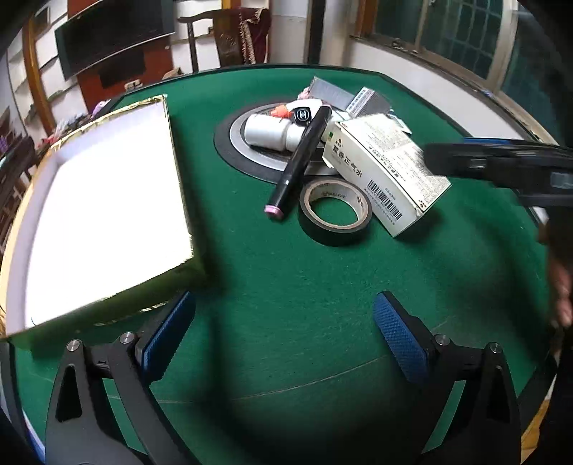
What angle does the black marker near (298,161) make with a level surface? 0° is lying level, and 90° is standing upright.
17 degrees
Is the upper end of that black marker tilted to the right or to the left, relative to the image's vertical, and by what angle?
right by 28 degrees
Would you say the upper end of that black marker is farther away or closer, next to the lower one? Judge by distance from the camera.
farther away
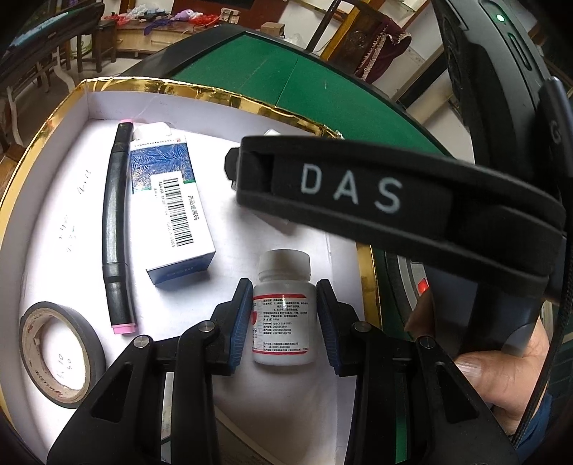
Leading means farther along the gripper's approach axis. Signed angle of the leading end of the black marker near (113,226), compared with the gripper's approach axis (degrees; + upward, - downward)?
61
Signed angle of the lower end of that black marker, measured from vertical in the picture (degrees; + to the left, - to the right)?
0
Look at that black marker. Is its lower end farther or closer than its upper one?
closer
